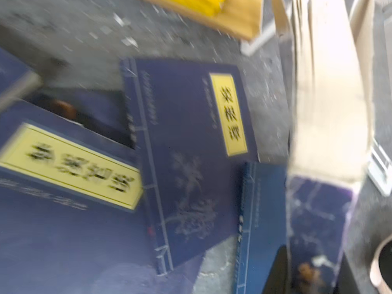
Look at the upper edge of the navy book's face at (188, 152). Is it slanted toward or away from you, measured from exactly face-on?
away from me

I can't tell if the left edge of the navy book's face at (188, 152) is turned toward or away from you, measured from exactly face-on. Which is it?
toward me

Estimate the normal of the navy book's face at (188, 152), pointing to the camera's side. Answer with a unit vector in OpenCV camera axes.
(0.42, -0.20, -0.89)

